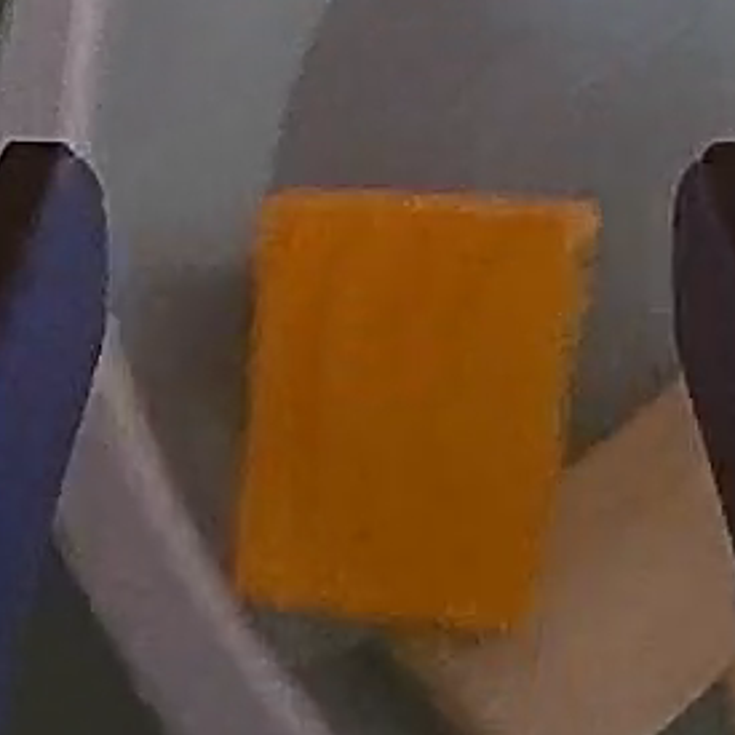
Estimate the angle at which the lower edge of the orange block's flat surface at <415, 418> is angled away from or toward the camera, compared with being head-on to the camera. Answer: 5° away from the camera
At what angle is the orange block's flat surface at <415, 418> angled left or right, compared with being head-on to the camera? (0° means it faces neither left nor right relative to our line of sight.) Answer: 7° left
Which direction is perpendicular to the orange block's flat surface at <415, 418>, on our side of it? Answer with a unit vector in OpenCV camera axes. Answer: x=-0.15, y=0.06, z=-0.99
